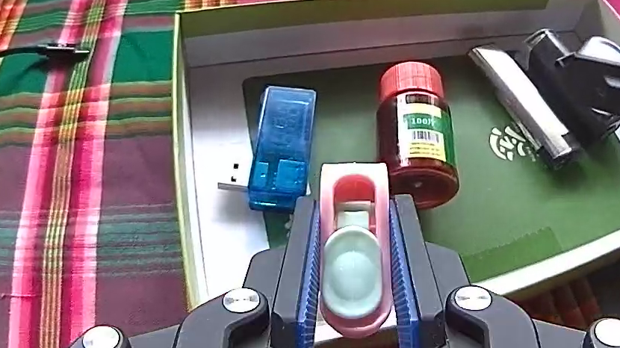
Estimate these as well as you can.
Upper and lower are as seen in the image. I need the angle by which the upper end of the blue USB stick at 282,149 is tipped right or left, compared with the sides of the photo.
Right by 9 degrees.

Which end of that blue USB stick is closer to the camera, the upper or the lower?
The lower end.

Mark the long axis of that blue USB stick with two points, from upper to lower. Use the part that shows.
292,86 and 271,212

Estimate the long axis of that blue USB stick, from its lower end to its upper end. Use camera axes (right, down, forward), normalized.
x=0.11, y=-0.87, z=0.49

